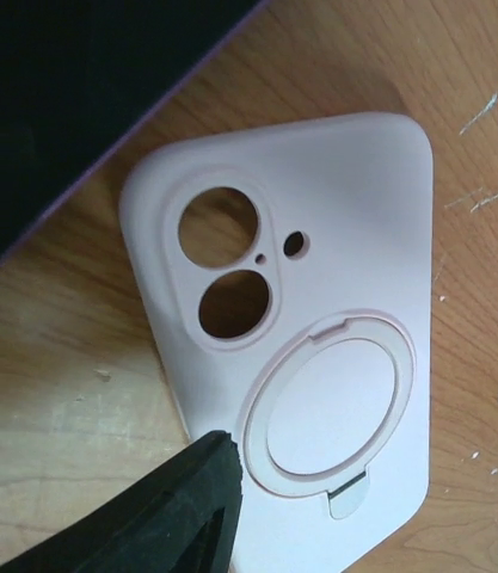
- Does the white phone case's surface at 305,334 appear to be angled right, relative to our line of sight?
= Yes.
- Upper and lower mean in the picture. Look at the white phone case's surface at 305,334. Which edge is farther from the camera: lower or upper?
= Lower.
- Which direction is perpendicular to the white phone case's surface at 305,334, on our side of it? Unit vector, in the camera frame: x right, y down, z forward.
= x=0.42, y=0.35, z=-0.84
